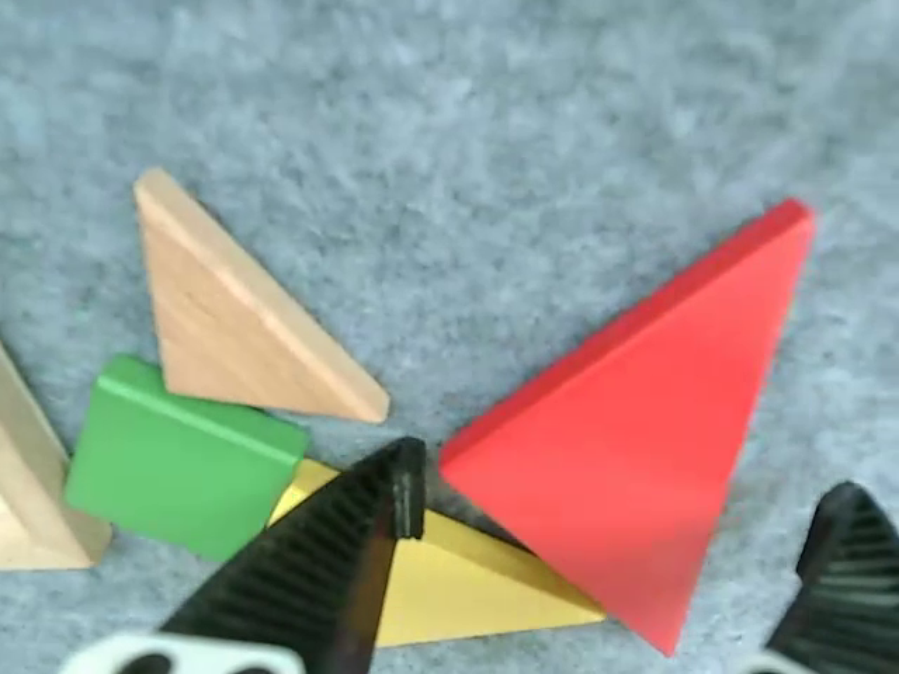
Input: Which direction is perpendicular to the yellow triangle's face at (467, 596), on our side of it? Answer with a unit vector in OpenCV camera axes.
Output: x=-0.09, y=0.57, z=-0.82
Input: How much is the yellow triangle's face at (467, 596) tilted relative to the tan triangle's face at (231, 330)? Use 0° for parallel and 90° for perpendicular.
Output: 3°
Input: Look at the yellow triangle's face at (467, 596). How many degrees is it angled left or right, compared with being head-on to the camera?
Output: Left by 7°
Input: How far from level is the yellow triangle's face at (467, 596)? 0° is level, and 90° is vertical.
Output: 2°
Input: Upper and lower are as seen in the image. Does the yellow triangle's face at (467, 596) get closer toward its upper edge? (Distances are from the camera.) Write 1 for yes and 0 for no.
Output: 1
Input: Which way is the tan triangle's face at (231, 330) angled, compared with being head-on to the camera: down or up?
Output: Down
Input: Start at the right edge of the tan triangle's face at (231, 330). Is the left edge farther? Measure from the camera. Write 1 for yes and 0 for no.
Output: 1
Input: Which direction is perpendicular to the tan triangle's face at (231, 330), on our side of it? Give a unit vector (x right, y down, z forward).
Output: x=-0.09, y=0.53, z=-0.84
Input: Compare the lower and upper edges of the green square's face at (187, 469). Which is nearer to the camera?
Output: Upper
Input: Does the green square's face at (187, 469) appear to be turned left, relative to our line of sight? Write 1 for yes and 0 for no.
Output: 1
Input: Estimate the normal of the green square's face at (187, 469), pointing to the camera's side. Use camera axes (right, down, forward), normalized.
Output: x=-0.09, y=0.54, z=-0.84
